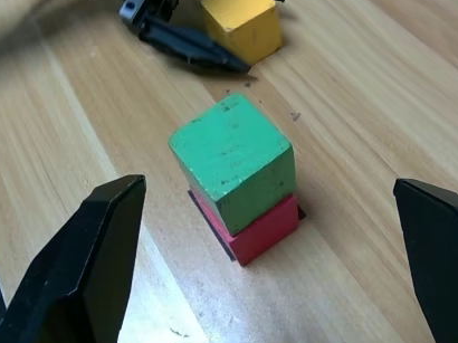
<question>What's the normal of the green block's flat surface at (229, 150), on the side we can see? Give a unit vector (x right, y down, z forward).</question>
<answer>x=-0.15, y=-0.49, z=-0.86</answer>
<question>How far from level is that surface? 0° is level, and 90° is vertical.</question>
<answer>1°</answer>
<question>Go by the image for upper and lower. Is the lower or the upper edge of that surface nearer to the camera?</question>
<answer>the lower edge</answer>
